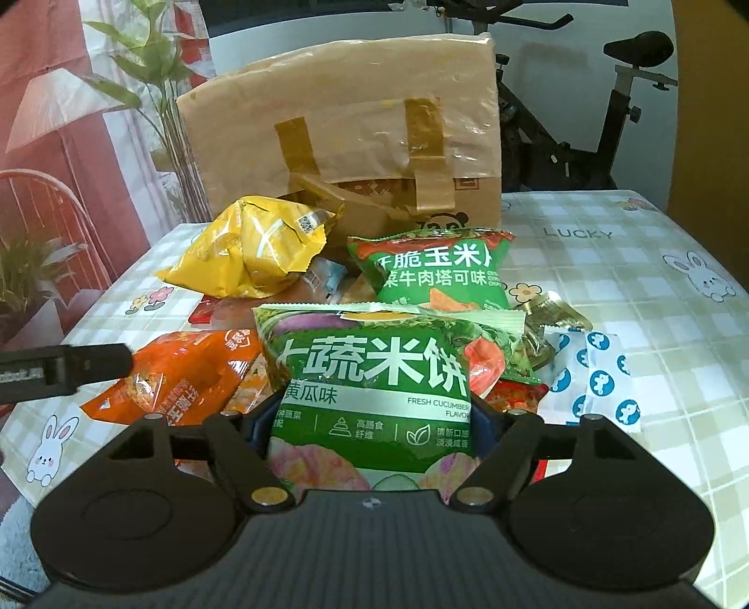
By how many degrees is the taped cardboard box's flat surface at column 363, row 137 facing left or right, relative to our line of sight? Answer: 11° left.
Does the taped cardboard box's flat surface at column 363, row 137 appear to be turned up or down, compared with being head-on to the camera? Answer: Down.
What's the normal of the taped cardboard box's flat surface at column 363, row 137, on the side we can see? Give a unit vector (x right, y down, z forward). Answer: x=-0.17, y=0.63, z=-0.76
